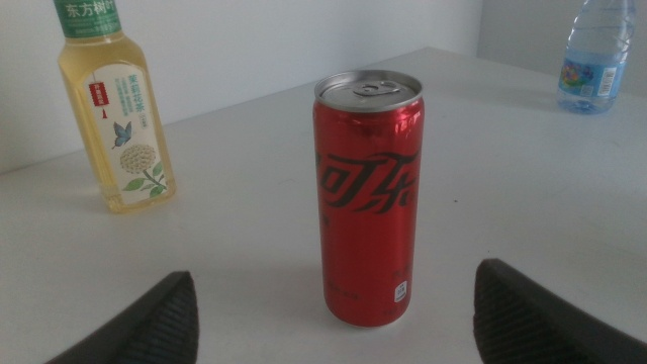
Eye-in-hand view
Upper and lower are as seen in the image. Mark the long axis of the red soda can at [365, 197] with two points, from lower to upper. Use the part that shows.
[364, 326] and [366, 70]
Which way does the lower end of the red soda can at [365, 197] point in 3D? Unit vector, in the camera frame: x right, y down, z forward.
(0.04, 0.86, 0.50)
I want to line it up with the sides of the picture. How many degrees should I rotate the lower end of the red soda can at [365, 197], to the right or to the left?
Turn it to the right by 1 deg.
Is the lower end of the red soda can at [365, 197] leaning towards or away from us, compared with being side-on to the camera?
Away from us.
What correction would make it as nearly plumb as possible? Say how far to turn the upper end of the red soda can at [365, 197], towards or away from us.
Turn it towards us by 1 deg.
